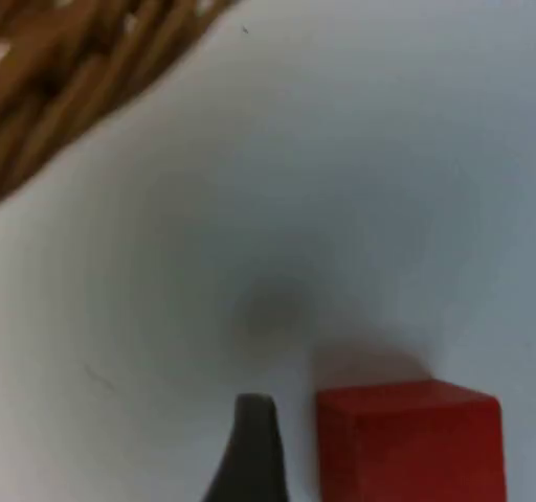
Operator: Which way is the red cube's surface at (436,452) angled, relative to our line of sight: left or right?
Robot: right
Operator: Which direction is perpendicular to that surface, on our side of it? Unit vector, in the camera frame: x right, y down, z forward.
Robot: [0.18, -0.14, -0.97]
